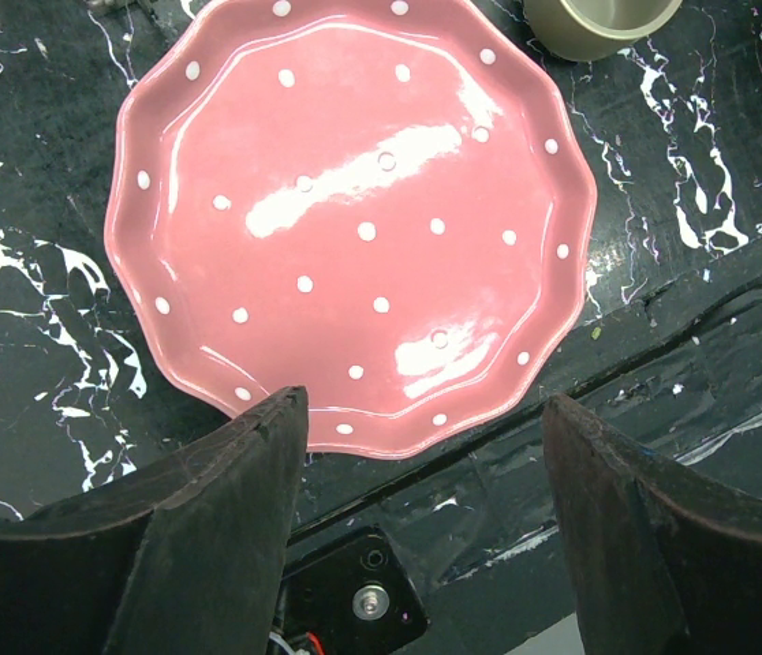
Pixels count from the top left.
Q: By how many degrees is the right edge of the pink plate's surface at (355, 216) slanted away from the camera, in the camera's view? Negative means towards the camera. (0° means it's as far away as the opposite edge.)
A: 5
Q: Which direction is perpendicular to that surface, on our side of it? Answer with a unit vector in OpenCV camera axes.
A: (0.13, 0.07, -0.99)
